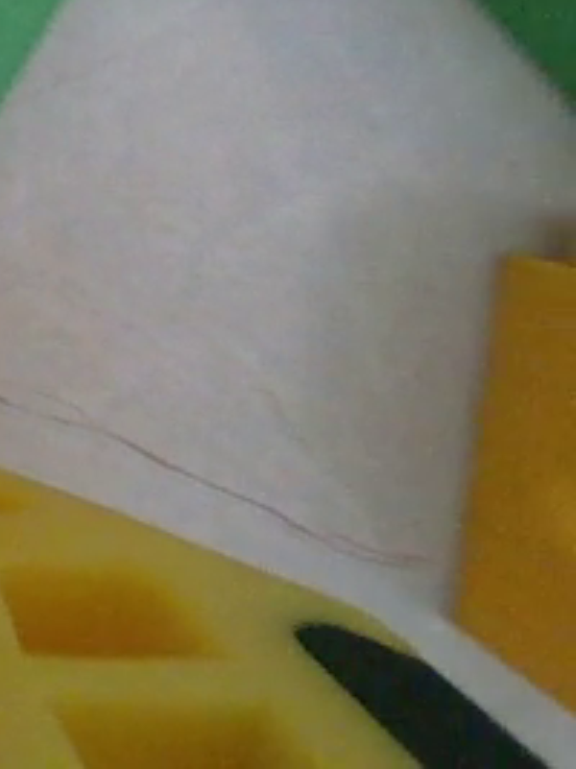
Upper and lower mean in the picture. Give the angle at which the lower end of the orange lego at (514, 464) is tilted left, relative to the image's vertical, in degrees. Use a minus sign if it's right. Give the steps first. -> Ends: lower (488, 679); upper (541, 260)
Result: 7
